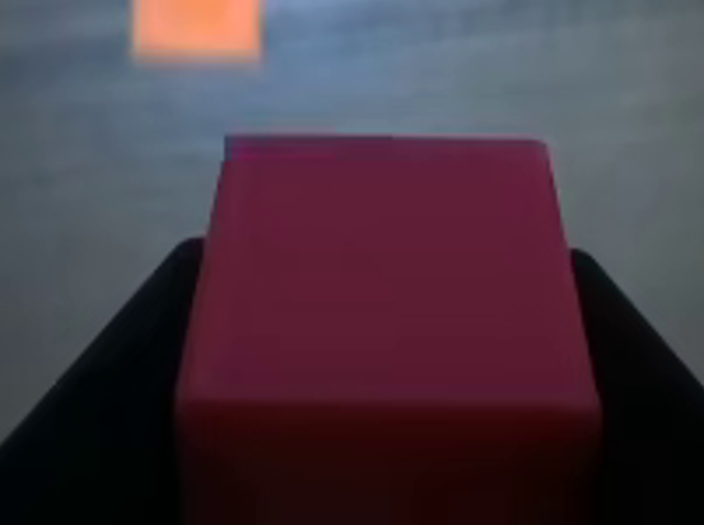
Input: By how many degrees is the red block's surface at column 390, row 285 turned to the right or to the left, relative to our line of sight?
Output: right by 3°
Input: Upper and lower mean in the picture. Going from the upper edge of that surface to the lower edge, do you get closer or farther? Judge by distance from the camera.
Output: closer
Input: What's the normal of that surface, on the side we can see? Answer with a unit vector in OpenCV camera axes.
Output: x=0.02, y=-0.71, z=-0.71
